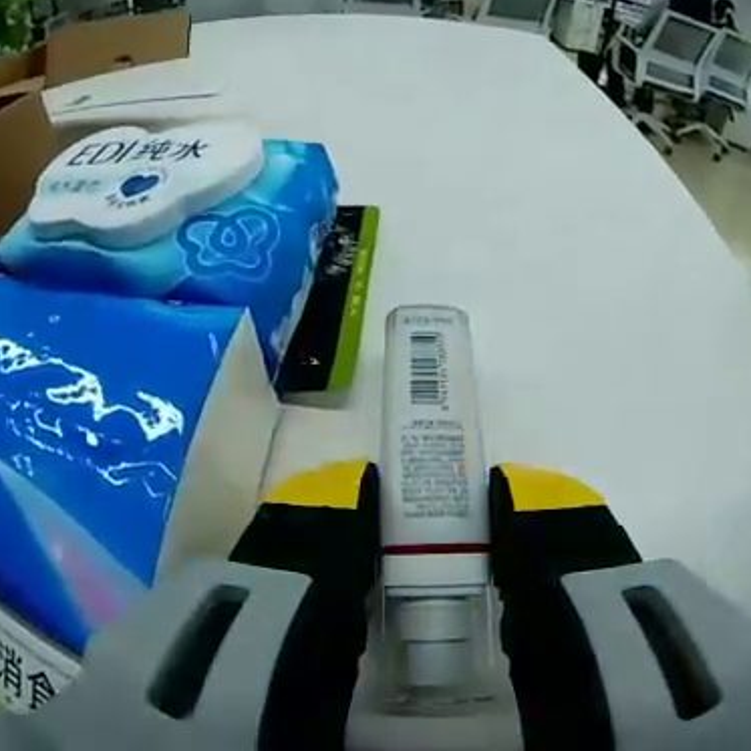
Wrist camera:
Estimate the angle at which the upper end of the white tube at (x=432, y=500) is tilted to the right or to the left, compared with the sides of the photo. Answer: to the left by 1°
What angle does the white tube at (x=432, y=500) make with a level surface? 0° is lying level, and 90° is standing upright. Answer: 8°
